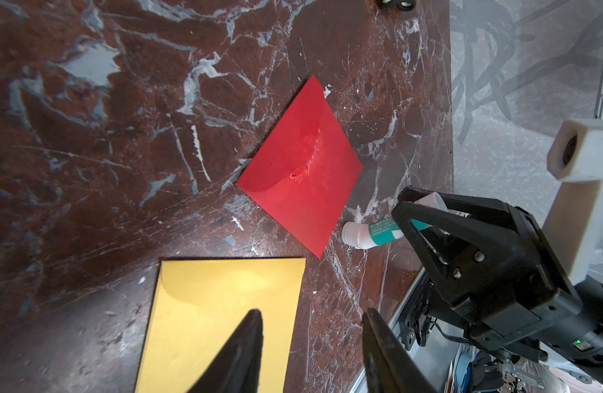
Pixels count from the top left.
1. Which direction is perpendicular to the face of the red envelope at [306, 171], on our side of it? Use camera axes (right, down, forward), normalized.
(0.67, 0.09, -0.74)
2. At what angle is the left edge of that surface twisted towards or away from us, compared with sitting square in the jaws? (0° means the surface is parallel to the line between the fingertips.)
towards us by 45 degrees
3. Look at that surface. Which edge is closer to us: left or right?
the left edge
